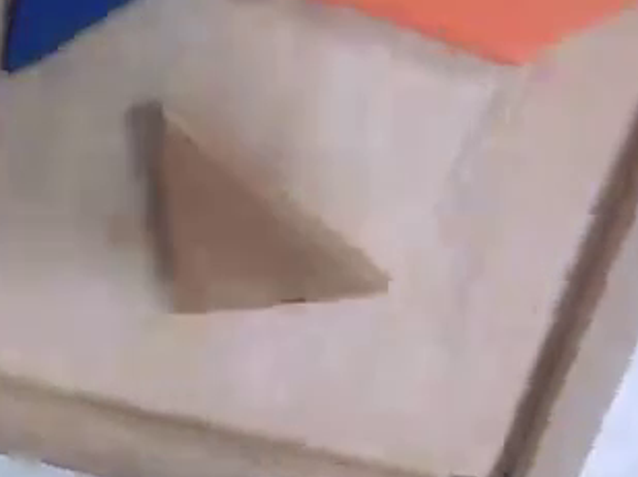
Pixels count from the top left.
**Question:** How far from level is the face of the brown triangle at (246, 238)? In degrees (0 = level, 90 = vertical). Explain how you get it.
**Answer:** Normal (right, down, forward): x=-0.01, y=0.23, z=-0.97
Up: x=-0.01, y=0.22, z=-0.97
Result: 0 degrees

